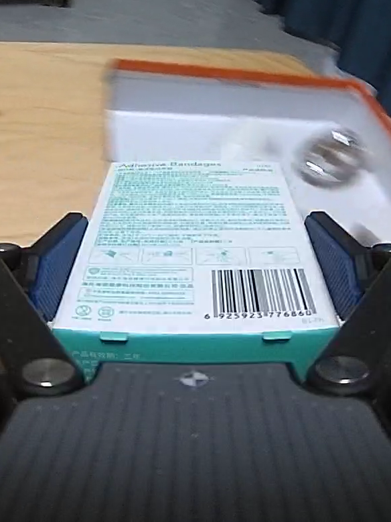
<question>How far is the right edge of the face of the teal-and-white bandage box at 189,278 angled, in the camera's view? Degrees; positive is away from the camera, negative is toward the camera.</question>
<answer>-3</answer>
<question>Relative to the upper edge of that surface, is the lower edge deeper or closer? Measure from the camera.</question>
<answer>Closer.</answer>
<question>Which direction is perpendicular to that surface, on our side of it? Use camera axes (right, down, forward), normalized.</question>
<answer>(-0.03, -0.77, -0.64)</answer>
